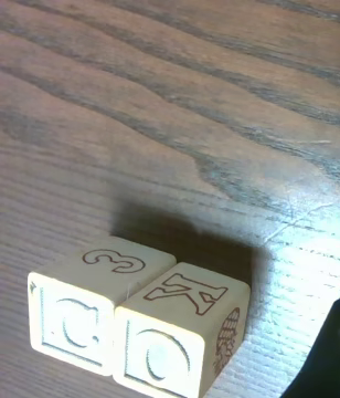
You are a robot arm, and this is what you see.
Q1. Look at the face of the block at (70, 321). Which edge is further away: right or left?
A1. The left edge

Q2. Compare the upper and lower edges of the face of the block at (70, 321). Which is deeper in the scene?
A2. The lower edge

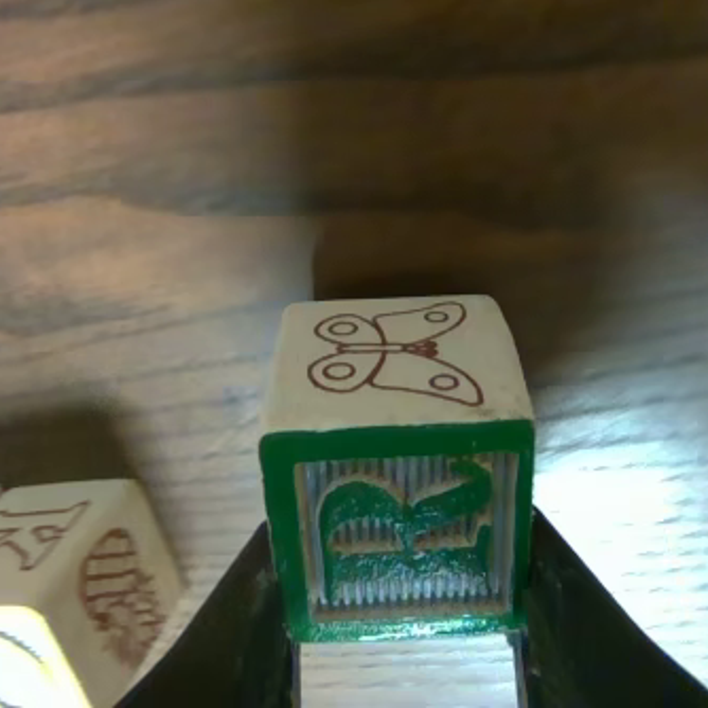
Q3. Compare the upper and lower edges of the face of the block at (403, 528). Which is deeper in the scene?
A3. The lower edge

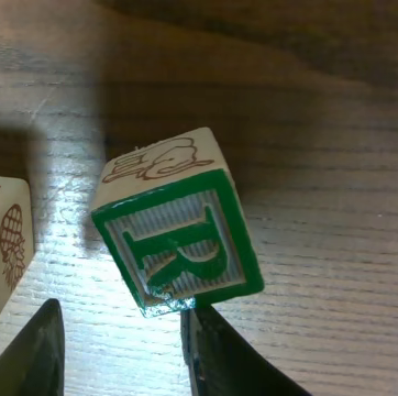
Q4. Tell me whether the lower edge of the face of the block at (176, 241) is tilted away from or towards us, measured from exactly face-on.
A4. Away from us

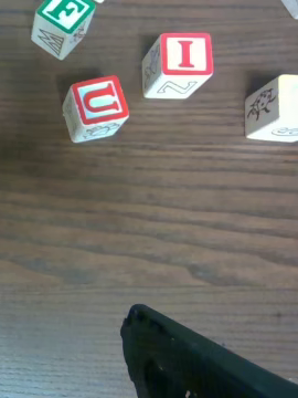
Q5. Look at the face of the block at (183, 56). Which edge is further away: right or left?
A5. The right edge

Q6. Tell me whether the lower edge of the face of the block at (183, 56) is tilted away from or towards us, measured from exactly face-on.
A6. Towards us

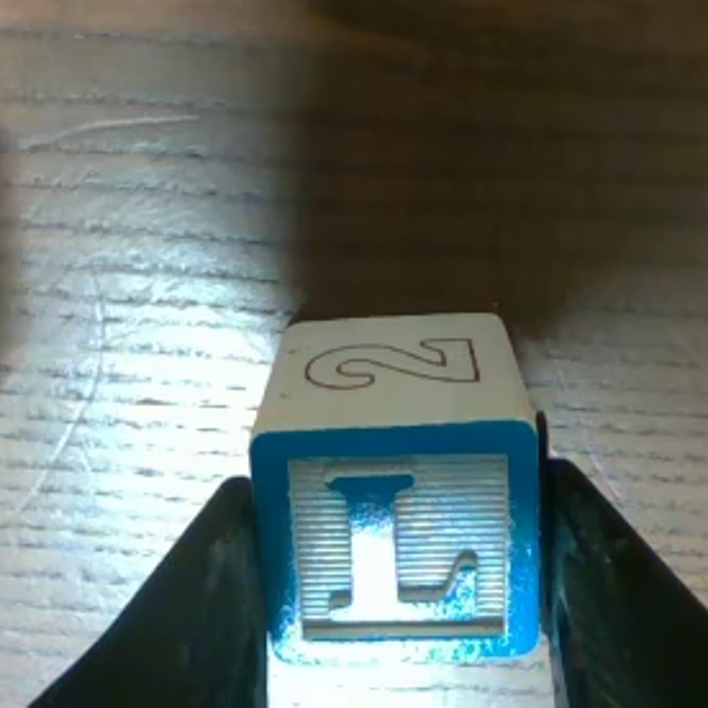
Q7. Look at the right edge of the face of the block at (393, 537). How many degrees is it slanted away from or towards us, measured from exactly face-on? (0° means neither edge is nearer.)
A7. 0°

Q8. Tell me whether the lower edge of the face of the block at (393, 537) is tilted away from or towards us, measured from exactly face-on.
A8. Away from us

